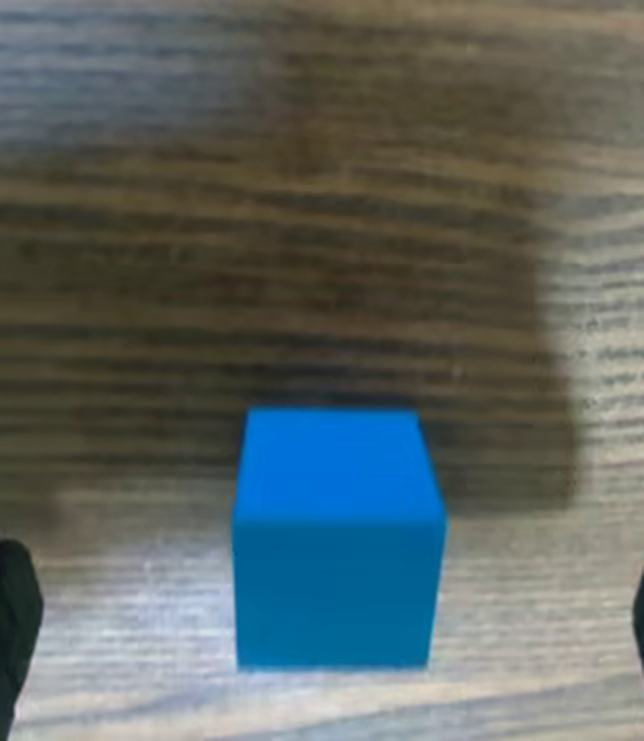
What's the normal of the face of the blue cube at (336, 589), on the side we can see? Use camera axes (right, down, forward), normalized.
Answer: [0.02, 0.40, -0.91]
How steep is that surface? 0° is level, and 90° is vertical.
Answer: 1°
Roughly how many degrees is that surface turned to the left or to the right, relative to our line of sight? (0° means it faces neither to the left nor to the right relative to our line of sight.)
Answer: 3° to the right
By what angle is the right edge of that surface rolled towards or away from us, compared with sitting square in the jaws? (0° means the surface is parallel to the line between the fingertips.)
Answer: 3° away from us
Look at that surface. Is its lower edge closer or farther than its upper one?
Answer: farther
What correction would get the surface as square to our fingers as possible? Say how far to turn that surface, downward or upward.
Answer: turn it 4° downward
